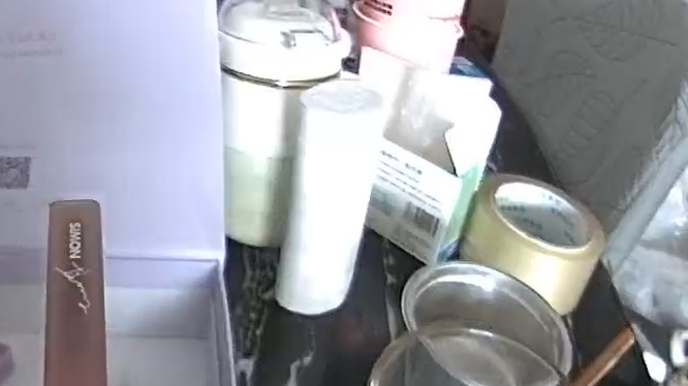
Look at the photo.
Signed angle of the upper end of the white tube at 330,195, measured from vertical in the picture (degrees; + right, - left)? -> 10
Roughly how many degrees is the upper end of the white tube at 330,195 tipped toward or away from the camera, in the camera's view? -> 31° toward
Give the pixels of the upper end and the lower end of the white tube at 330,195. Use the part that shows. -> 348,74 and 305,316
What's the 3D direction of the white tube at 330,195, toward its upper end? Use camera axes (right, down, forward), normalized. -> [0.18, -0.86, -0.49]
